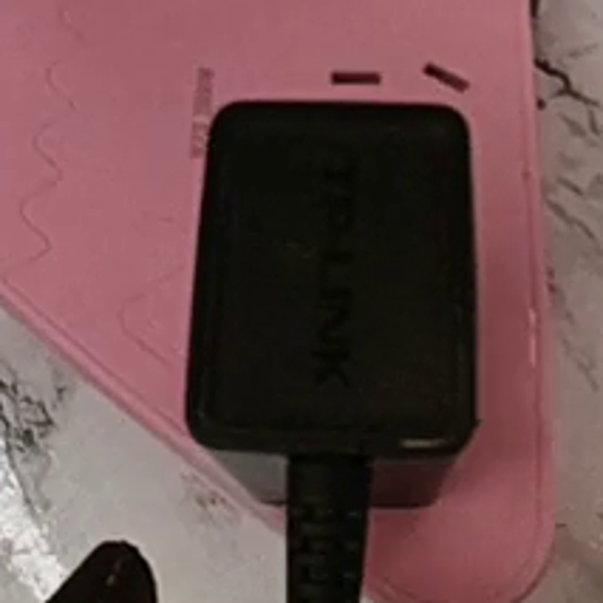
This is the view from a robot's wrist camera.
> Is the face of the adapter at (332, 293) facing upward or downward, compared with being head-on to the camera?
up
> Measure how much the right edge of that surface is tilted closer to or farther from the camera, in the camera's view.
4° closer
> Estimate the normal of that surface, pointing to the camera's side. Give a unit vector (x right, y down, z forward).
[-0.09, -0.32, -0.94]
